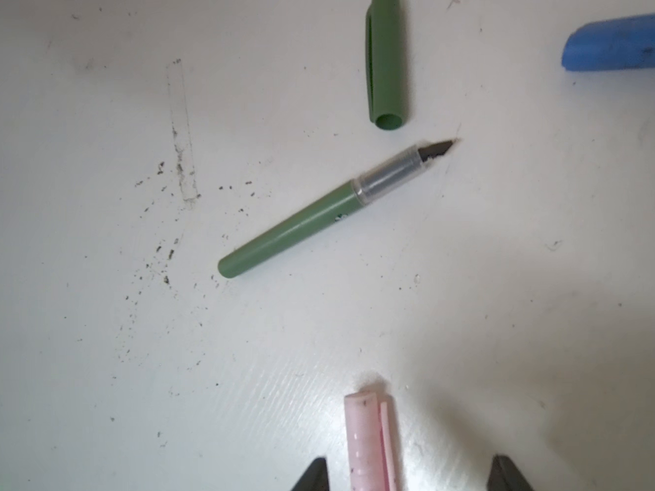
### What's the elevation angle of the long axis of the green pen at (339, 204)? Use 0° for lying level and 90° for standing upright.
1°

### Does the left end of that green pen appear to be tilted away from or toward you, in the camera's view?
Away

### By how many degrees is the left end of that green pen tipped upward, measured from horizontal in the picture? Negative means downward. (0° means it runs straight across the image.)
-30

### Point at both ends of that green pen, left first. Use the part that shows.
(219, 272) and (453, 139)

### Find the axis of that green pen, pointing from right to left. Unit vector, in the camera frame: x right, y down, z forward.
(-0.81, 0.43, 0.41)

